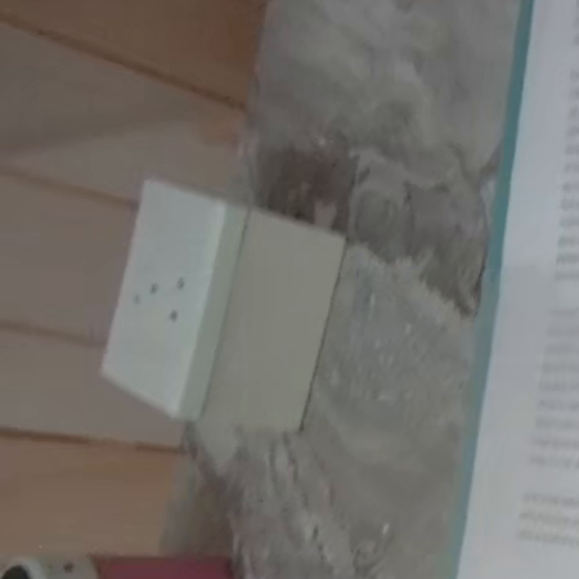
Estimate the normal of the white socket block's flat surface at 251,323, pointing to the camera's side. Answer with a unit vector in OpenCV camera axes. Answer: [0.31, 0.17, -0.94]
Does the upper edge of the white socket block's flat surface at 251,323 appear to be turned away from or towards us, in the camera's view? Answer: towards
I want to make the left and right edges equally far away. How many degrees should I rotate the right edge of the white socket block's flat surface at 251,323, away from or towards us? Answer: turn it towards us by 17 deg
